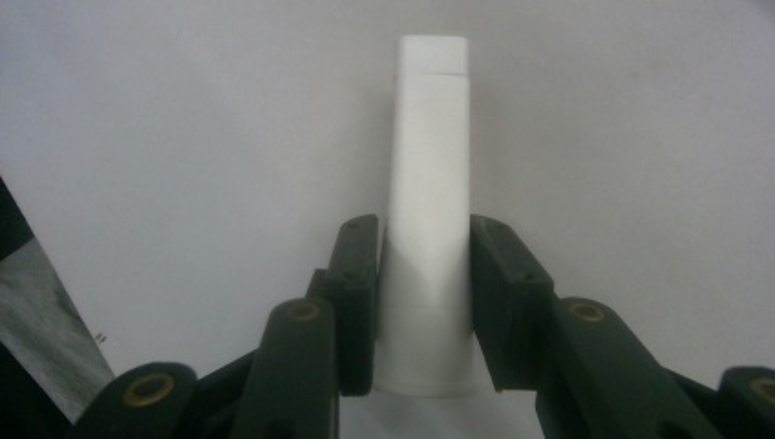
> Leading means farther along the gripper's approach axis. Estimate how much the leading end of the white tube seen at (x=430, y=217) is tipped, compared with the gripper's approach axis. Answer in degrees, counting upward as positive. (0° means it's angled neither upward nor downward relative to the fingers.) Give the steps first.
Ends: upper (x=438, y=36); lower (x=421, y=395)
Axis, lower to upper (right, down, forward): x=0.07, y=-0.97, z=0.25
Fingers: x=-0.01, y=-0.31, z=0.95
Result: 58
